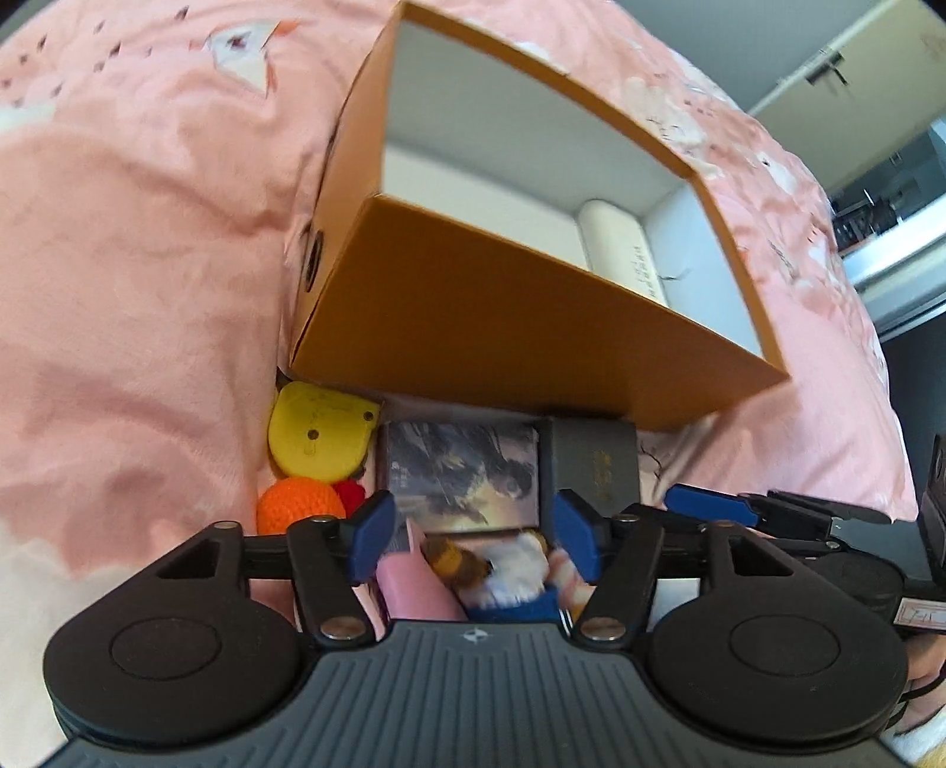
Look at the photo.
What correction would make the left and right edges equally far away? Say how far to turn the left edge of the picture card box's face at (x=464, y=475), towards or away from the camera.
Turn it 24 deg away from the camera.
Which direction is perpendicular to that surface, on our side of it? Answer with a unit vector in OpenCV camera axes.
[0.43, -0.21, -0.88]
